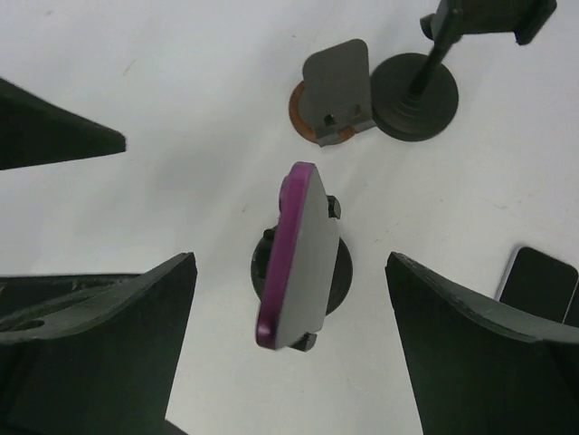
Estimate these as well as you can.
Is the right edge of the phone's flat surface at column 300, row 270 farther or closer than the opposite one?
farther
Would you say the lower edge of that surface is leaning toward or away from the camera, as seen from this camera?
away
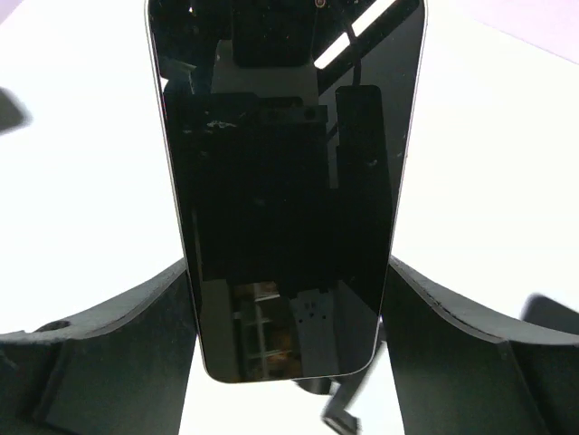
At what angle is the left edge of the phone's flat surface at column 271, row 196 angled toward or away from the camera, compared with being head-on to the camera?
toward by 6°
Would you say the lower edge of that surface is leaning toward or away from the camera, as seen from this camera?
away
